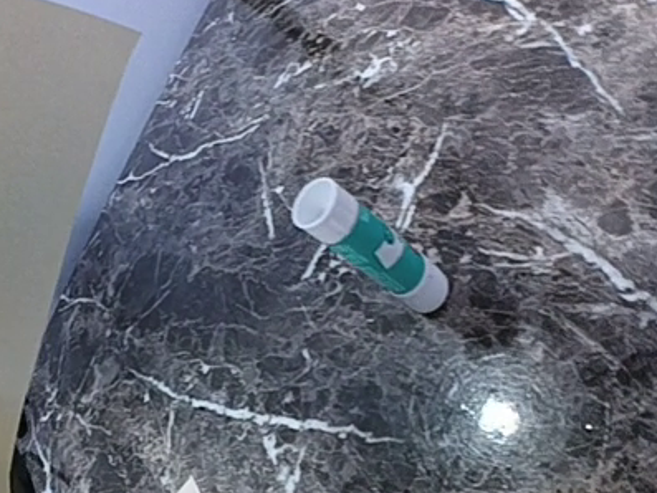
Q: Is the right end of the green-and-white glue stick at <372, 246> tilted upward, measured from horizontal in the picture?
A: No
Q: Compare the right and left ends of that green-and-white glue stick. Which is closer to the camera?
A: The left end
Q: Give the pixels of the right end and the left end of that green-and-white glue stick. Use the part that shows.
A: <442, 304> and <300, 191>
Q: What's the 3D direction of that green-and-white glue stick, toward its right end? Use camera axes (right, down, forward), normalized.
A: (0.65, 0.46, 0.61)
